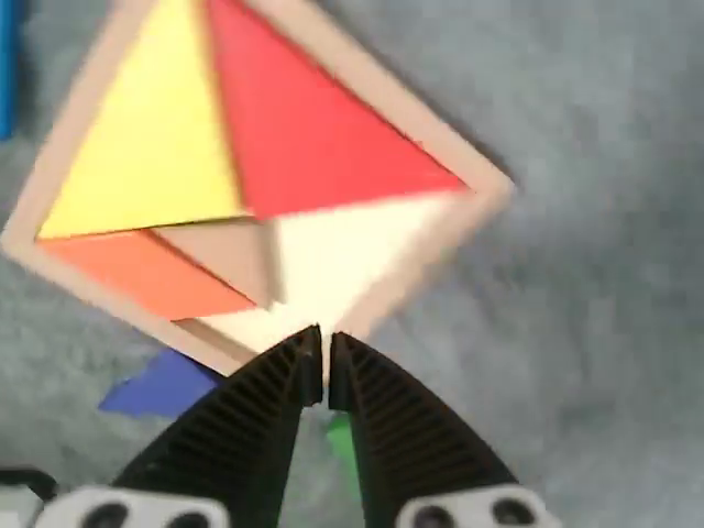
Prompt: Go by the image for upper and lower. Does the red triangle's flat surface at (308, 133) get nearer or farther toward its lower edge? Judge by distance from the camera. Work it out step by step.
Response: Normal (right, down, forward): x=0.03, y=0.46, z=-0.89
Result: farther

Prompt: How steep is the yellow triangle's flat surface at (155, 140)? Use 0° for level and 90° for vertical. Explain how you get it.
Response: Normal (right, down, forward): x=-0.05, y=0.42, z=-0.91
Up: x=0.00, y=0.44, z=-0.90
Result: 3 degrees

